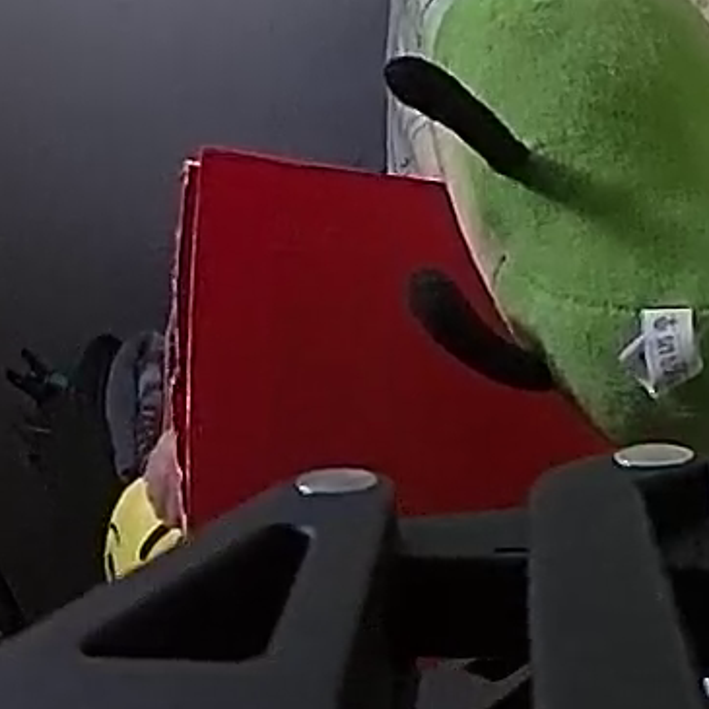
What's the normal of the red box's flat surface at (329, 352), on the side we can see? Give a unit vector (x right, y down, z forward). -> x=0.18, y=-0.48, z=-0.86
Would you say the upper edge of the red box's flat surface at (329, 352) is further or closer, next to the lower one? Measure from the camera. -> further
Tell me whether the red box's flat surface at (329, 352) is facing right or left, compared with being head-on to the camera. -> right
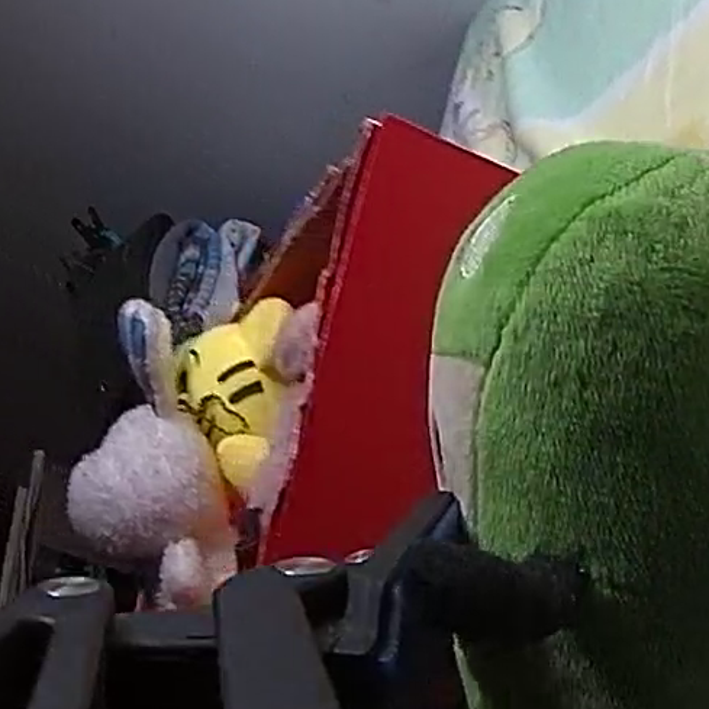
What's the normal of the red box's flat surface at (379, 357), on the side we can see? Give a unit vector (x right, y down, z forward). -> x=0.36, y=-0.35, z=-0.87
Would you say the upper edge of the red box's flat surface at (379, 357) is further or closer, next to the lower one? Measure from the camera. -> further
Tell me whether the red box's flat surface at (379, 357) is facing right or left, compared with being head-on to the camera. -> right
